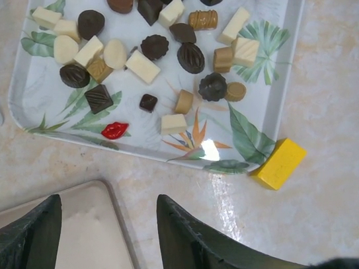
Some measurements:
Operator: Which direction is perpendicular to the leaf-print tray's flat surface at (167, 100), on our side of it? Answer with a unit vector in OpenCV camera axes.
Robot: [0.08, -0.14, -0.99]
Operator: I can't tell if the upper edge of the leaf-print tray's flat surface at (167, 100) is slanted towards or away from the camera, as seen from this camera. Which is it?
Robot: Away
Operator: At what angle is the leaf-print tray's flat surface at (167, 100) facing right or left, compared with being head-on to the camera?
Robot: 2 degrees right
